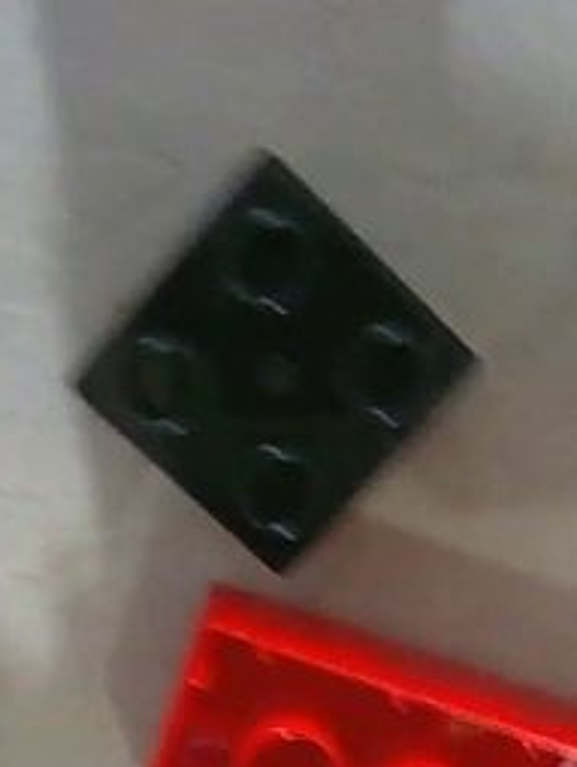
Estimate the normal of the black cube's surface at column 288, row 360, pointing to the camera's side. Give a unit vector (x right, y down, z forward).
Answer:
[0.08, 0.08, -0.99]
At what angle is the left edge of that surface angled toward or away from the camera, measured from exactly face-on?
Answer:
5 deg toward
